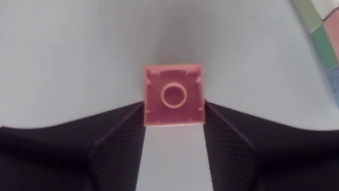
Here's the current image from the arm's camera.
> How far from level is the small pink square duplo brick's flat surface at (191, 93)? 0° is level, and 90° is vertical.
2°
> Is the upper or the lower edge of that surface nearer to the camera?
lower
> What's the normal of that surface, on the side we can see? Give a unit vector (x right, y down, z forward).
x=-0.06, y=-0.14, z=-0.99
